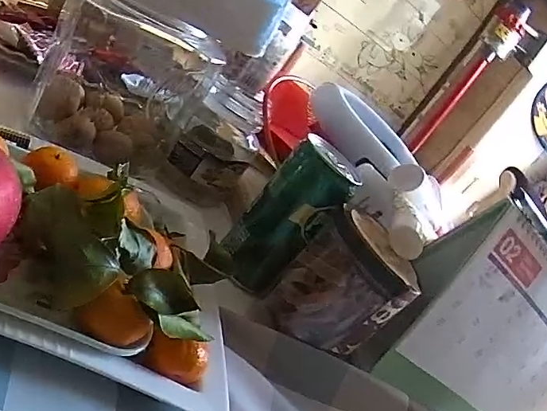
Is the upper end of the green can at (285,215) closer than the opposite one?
yes

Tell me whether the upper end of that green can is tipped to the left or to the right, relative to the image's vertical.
right

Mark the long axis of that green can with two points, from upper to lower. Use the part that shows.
(334,148) and (234,282)

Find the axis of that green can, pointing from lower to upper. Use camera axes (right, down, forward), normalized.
[0.58, -0.76, -0.28]

